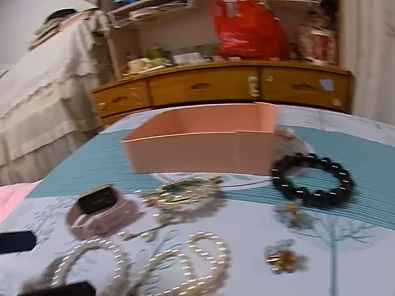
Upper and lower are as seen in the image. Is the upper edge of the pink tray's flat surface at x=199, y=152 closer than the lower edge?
Yes

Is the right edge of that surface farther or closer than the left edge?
Closer

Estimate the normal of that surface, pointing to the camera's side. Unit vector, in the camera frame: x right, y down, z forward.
x=-0.33, y=0.42, z=-0.85

